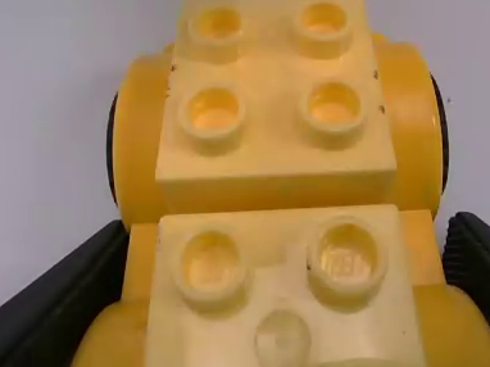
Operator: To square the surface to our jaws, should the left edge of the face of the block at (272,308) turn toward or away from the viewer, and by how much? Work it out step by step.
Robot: Normal (right, down, forward): [-0.05, -0.40, -0.91]
Line between the fingertips: [1.00, 0.00, -0.09]
Result: Turn it away from the viewer by 2°.
